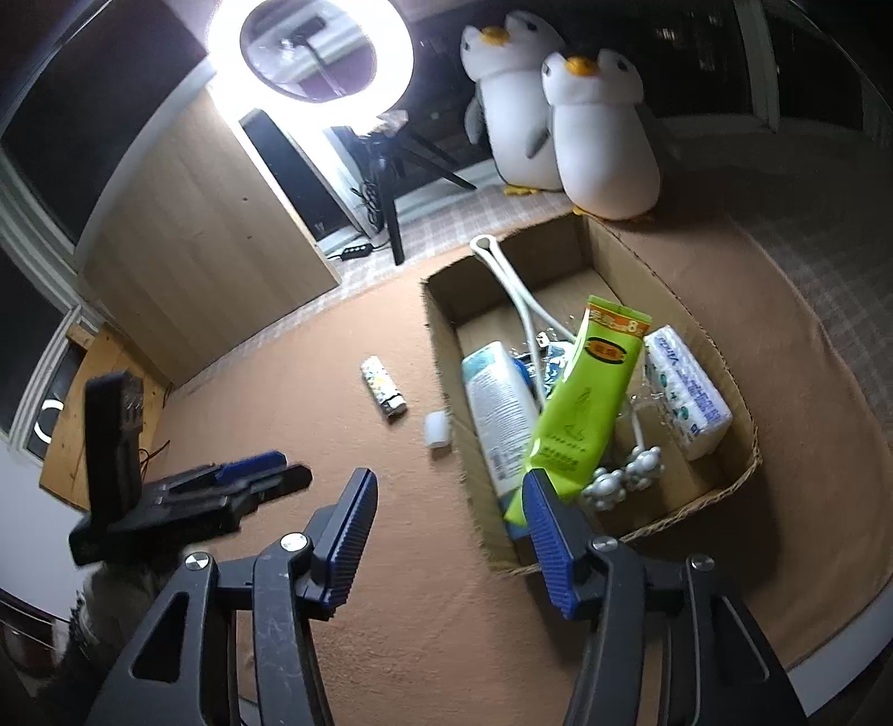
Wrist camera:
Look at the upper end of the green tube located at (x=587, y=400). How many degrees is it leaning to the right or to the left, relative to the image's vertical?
to the right by 20 deg
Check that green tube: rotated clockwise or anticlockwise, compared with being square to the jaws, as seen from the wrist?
clockwise
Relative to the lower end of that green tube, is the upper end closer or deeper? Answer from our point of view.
deeper
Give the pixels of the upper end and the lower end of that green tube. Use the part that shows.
(x=619, y=304) and (x=549, y=494)
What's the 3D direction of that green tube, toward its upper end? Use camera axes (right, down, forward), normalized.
x=0.44, y=-0.86, z=0.26
